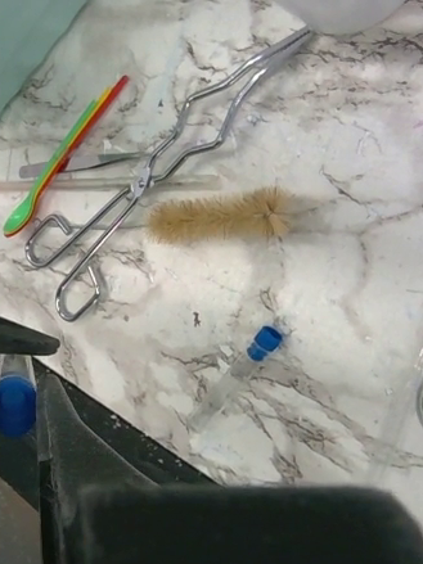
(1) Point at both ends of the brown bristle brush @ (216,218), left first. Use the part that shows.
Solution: (147,226) and (290,210)
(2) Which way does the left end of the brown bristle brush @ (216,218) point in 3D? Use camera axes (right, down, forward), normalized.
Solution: x=-0.90, y=0.02, z=0.44
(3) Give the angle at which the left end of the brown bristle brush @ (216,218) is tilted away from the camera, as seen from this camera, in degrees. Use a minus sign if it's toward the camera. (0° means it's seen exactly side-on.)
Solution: 26
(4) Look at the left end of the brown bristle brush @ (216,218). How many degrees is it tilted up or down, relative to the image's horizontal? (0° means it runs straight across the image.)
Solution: Down by 6°
